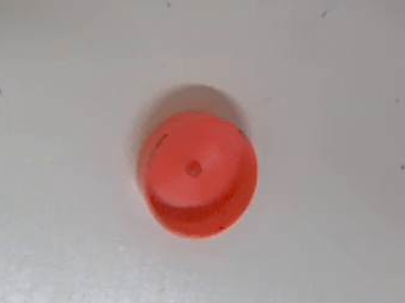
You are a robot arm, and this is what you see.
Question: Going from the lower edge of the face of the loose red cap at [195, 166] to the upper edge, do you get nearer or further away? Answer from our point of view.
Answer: nearer

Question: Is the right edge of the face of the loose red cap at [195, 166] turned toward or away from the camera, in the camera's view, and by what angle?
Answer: away from the camera by 19°

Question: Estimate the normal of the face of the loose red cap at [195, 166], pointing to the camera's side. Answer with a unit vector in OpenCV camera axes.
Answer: (0.31, 0.28, -0.91)

